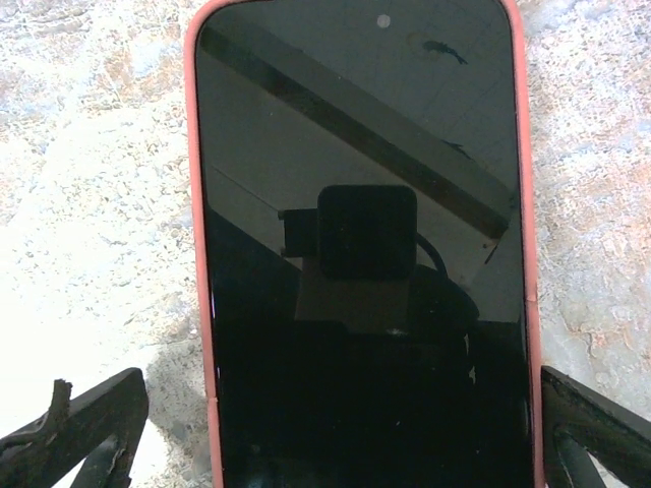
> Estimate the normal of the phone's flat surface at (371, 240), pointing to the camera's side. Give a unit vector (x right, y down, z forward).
[-0.04, 0.02, -1.00]
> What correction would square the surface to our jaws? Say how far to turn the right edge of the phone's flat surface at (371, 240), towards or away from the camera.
Turn it away from the camera by 1°
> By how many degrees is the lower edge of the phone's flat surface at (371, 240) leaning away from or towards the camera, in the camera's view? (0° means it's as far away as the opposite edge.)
0°
